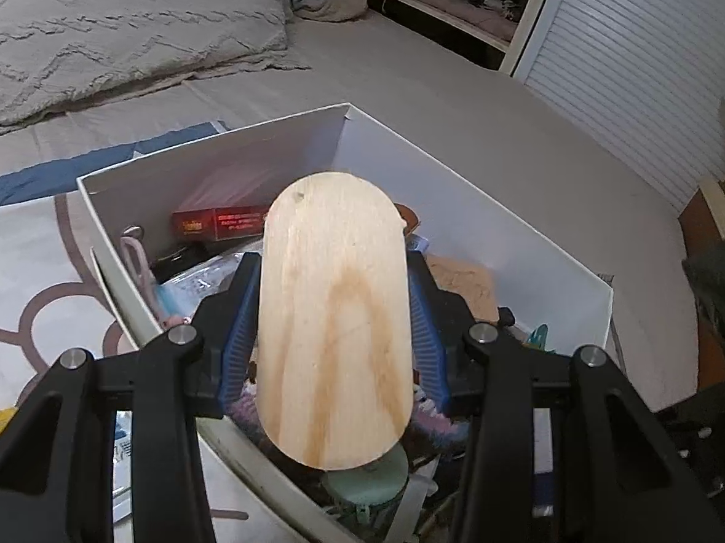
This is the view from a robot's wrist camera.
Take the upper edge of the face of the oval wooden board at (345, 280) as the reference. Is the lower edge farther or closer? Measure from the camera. Closer
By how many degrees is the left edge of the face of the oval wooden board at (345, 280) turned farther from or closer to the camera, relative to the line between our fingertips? 3 degrees closer to the camera
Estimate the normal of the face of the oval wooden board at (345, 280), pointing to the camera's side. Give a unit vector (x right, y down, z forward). (0.15, -0.34, -0.93)
